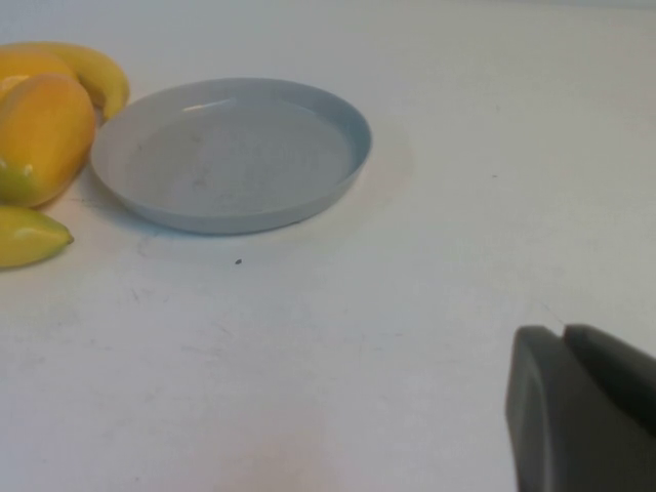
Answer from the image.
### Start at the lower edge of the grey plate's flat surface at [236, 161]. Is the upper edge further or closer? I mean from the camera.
further

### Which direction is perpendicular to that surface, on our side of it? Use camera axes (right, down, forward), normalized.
x=0.01, y=-0.77, z=-0.64

